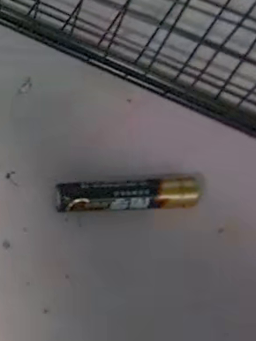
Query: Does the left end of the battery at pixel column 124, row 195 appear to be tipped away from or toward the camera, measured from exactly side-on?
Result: Toward the camera.
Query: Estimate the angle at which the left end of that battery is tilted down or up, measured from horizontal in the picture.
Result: 3 degrees down.
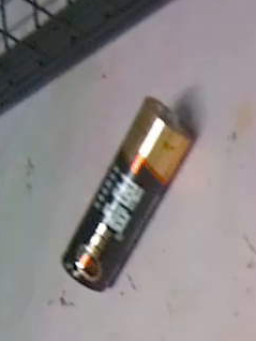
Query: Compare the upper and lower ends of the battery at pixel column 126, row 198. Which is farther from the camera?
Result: The lower end.
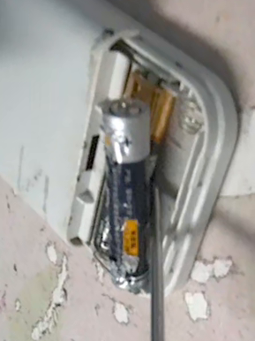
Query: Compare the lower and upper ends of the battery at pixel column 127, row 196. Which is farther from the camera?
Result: The lower end.
